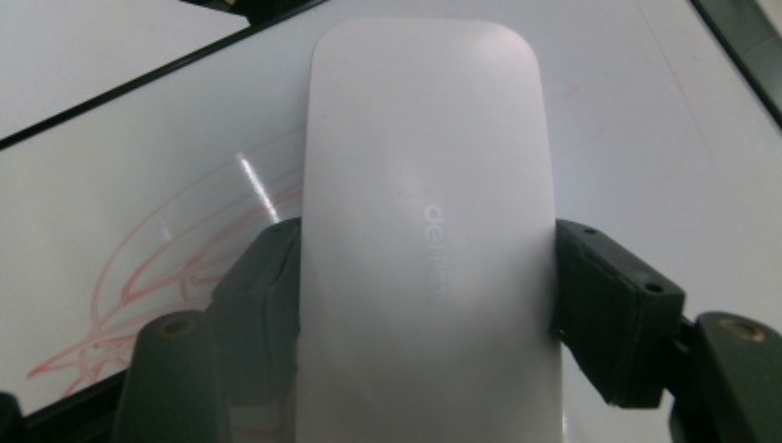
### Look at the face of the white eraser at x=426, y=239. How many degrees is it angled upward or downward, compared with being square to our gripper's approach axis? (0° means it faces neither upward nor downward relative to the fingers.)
up by 30 deg

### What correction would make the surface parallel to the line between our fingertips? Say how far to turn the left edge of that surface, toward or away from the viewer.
turn it away from the viewer by 2 deg

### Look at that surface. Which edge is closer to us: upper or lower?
lower

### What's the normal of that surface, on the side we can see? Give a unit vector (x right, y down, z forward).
x=0.04, y=-0.20, z=-0.98

